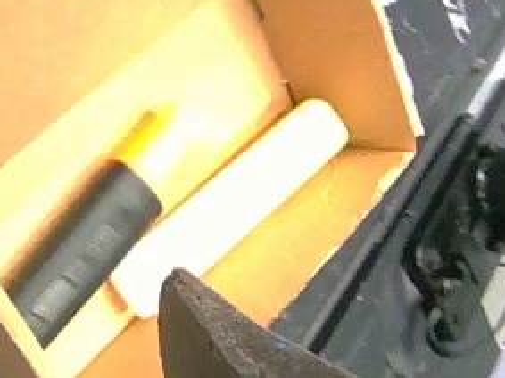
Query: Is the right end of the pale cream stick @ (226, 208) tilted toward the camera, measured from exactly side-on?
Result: no
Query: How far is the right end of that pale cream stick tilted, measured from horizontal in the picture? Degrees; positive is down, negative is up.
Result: -40
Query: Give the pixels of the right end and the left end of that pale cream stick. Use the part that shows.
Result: (337, 115) and (119, 295)
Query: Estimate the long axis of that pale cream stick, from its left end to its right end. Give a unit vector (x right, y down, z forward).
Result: [0.63, -0.54, 0.56]
